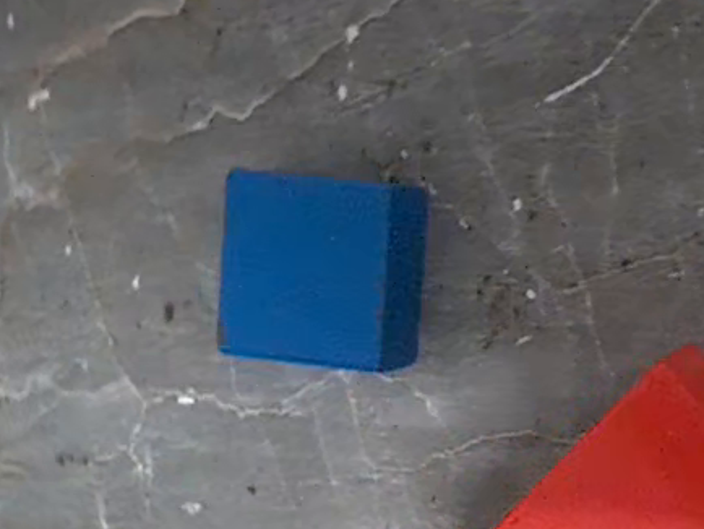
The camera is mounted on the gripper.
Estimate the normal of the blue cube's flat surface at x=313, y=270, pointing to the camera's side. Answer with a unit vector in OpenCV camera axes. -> (-0.42, 0.03, -0.91)
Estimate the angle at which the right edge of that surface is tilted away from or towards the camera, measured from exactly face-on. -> 27° towards the camera
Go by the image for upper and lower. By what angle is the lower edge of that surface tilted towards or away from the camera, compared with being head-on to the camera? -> 2° away from the camera
